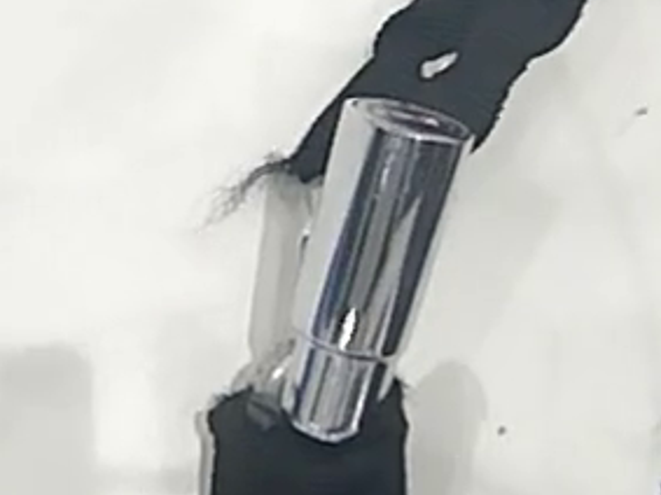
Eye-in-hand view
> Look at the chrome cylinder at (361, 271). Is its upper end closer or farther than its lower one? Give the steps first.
Ends: upper (410, 105); lower (313, 437)
Axis, lower to upper (right, down, forward): (0.26, -0.94, -0.22)
Result: Closer
